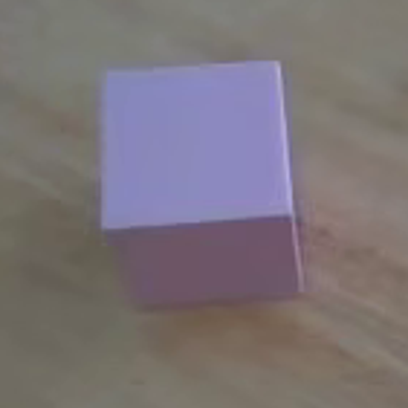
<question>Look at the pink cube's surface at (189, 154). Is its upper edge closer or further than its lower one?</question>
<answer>further</answer>
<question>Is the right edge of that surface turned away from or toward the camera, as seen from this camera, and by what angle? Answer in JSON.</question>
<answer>{"direction": "toward", "degrees": 11}</answer>
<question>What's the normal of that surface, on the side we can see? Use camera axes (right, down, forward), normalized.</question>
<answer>x=-0.15, y=-0.48, z=-0.86</answer>
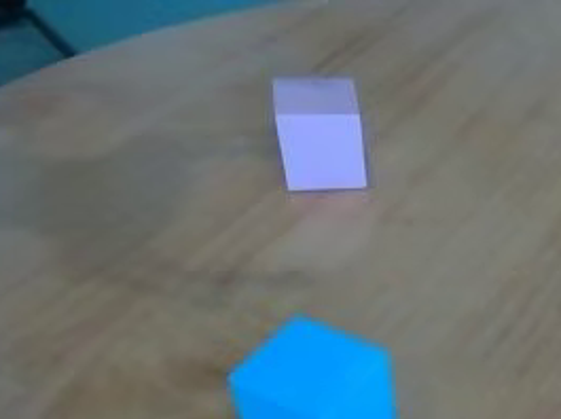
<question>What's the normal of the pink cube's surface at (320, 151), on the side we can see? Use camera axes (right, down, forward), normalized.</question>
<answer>x=-0.01, y=0.55, z=-0.84</answer>
